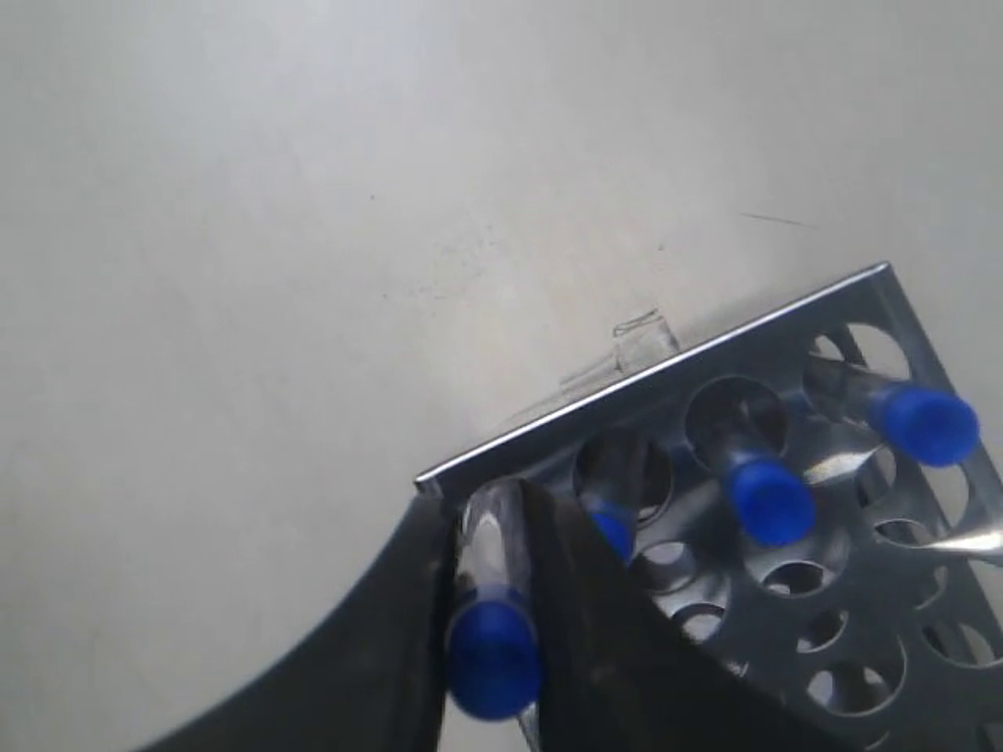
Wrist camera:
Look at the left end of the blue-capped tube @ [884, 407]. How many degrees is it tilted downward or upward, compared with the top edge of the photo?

Up by 24°

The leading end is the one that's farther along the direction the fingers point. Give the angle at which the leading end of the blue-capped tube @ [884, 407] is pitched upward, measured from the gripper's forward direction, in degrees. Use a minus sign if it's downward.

-13

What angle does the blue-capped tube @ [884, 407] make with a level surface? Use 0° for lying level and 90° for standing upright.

78°

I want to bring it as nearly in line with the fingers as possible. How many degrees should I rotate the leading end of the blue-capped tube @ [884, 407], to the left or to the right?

Turn it left by 1°

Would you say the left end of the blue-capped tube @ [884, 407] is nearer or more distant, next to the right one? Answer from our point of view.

More distant

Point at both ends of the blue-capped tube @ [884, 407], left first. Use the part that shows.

[802, 371] and [975, 447]

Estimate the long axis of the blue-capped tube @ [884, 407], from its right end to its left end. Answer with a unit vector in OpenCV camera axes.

x=0.00, y=-0.18, z=0.98

